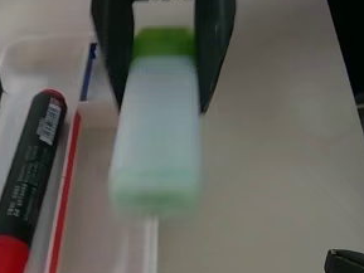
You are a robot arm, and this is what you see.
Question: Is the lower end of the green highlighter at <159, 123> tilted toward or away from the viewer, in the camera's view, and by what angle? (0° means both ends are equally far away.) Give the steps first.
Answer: Ends: lower <153, 215>; upper <166, 25>
Axis, upper to lower (right, down, forward): x=-0.01, y=0.70, z=-0.72
Result: toward the viewer by 49°

